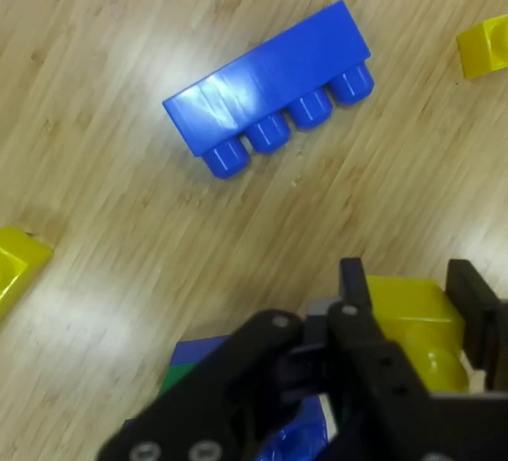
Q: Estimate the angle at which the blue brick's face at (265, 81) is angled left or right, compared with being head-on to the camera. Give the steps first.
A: Normal (right, down, forward): x=0.03, y=0.21, z=-0.98
Result: right by 3 degrees
